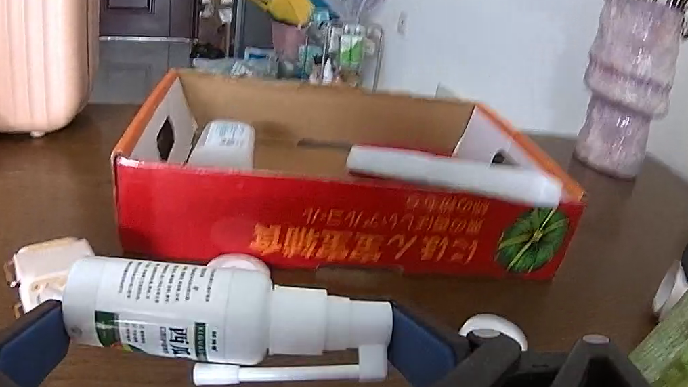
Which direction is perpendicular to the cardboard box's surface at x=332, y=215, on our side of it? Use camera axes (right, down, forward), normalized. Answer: [0.14, 0.51, -0.85]
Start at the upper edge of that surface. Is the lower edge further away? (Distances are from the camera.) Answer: yes
